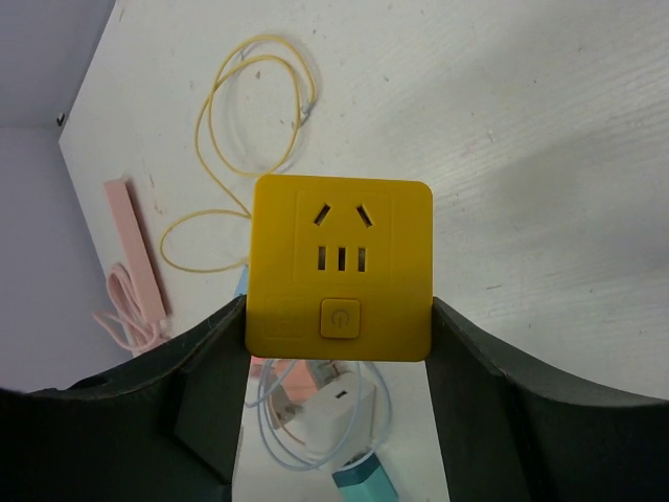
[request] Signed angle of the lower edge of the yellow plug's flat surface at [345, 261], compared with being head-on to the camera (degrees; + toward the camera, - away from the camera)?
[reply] 1
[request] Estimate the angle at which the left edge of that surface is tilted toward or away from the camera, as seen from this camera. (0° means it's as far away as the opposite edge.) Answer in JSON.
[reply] {"direction": "toward", "degrees": 5}
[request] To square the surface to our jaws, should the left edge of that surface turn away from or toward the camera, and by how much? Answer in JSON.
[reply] {"turn": "away", "degrees": 5}
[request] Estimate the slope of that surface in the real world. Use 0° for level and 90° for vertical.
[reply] 49°
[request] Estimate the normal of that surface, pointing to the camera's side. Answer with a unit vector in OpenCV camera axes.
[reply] [0.06, -0.04, -1.00]
